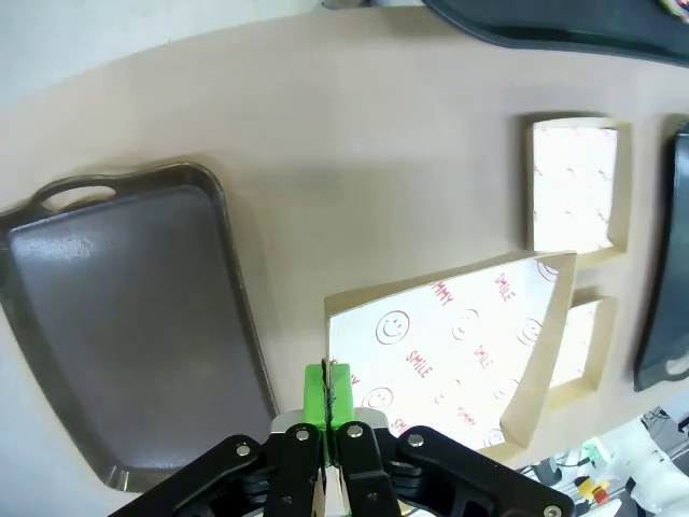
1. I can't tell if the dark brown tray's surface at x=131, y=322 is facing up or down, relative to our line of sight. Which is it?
down
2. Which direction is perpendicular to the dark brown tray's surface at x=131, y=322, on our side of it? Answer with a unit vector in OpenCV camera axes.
(0.10, 0.33, -0.94)
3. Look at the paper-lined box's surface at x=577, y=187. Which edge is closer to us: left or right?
the left edge
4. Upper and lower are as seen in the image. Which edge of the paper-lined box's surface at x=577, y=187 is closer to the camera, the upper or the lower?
the upper edge
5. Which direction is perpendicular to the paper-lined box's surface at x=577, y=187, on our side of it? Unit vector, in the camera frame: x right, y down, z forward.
(0.09, 0.34, -0.94)
